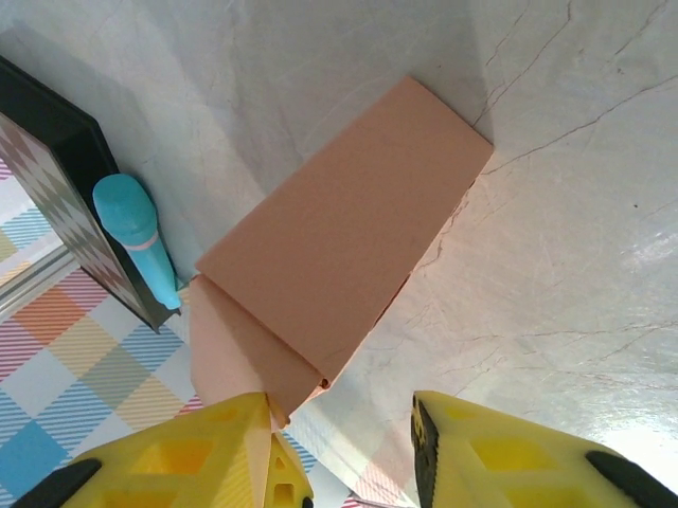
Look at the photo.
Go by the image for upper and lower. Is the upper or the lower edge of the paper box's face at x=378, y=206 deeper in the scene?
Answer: upper
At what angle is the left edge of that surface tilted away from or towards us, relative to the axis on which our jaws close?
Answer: towards by 21°
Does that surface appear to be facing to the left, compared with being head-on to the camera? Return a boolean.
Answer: false
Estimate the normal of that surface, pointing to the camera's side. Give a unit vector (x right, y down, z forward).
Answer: [0.35, -0.43, -0.83]
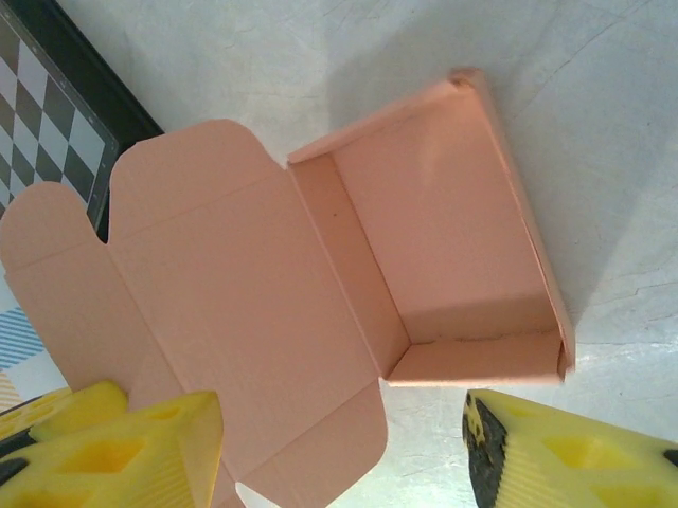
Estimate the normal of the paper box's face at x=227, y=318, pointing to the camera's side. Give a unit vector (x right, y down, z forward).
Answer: [0.53, -0.06, -0.85]
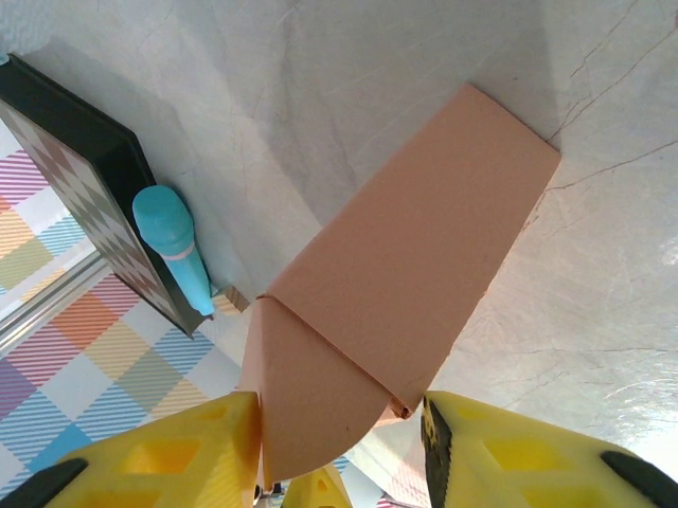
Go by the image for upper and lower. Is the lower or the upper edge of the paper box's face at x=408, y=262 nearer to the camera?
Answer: lower
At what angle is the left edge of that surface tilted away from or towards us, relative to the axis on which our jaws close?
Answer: towards by 14°
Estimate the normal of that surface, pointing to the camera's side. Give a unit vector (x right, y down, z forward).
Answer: [0.24, -0.39, -0.89]
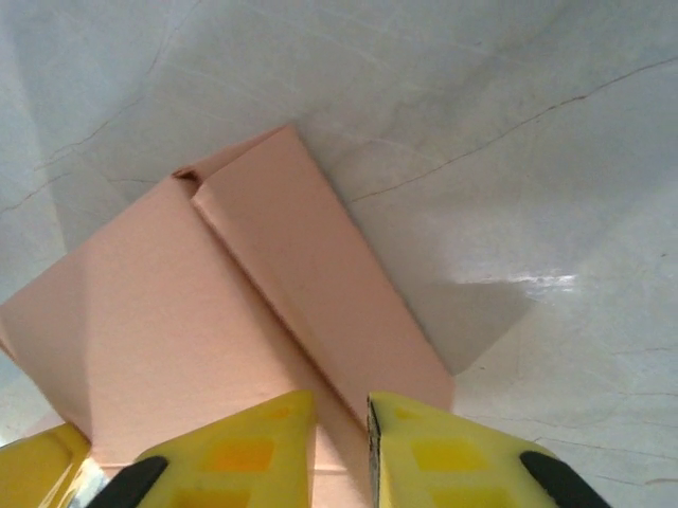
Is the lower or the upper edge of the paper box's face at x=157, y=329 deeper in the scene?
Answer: lower
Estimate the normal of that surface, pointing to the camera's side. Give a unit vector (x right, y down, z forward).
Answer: [-0.45, 0.39, -0.81]
